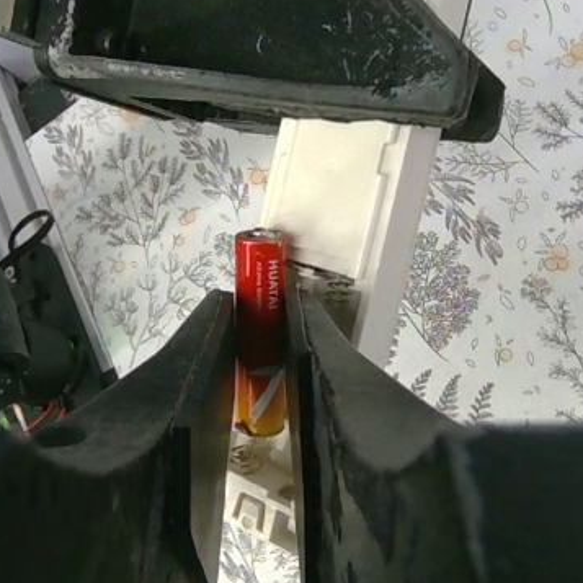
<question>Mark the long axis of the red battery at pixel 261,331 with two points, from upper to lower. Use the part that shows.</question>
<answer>261,229 and 261,436</answer>
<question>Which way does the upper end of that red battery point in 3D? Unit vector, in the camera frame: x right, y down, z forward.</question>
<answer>(0.01, -0.94, -0.34)</answer>
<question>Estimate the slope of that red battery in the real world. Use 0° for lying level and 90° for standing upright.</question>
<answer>30°.</answer>
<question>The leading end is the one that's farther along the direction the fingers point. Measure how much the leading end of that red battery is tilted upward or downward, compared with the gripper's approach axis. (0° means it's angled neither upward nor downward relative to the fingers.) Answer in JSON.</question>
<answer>{"direction": "up", "degrees": 54}</answer>
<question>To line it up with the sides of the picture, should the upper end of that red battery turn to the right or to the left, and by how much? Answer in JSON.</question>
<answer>{"turn": "none", "degrees": 0}</answer>
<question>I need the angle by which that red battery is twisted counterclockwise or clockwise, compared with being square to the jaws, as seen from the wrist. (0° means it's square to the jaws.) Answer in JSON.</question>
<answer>{"direction": "CW", "degrees": 1}</answer>
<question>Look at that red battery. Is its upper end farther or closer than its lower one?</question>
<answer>Closer.</answer>
